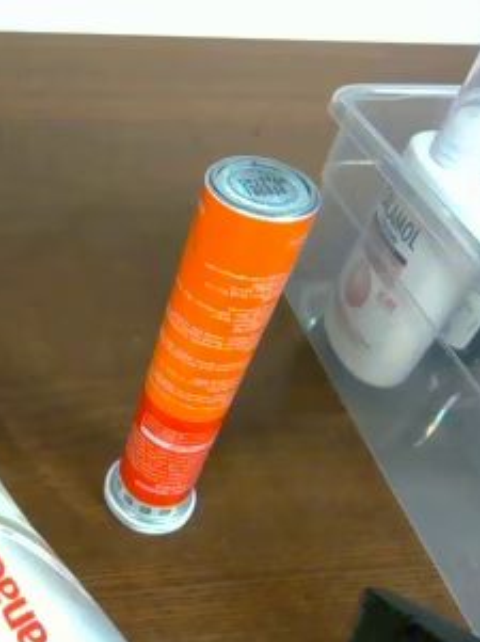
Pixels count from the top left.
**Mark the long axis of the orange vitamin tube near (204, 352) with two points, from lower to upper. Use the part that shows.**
(136, 530) and (275, 161)

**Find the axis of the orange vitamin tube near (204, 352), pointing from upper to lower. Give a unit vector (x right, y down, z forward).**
(-0.28, 0.72, 0.64)

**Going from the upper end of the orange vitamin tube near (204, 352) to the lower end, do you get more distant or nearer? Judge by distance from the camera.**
More distant

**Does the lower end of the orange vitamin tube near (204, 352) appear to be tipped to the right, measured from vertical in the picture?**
No

